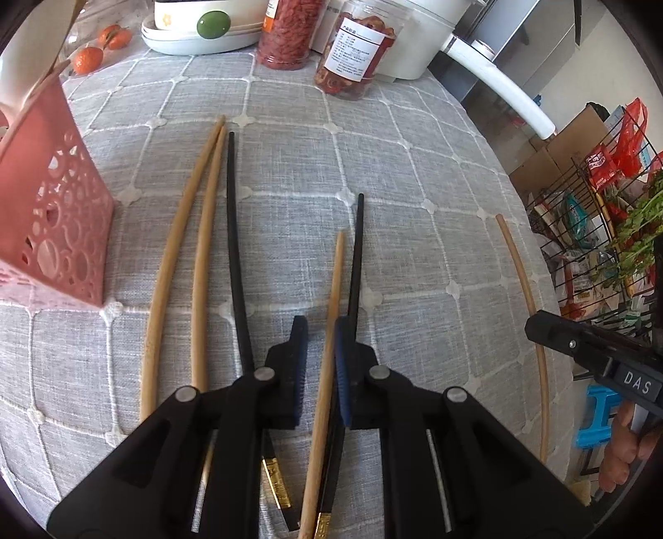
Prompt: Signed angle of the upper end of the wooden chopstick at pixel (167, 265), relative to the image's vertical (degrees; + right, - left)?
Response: 14

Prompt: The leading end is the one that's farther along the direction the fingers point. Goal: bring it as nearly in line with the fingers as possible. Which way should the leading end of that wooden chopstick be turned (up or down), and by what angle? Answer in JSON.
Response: {"turn": "down", "degrees": 51}

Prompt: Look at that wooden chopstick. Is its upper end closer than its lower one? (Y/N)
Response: N

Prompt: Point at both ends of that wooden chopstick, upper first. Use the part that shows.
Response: (224, 116) and (148, 422)

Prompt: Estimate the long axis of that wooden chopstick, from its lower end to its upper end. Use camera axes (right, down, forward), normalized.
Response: (0.02, -0.93, 0.37)

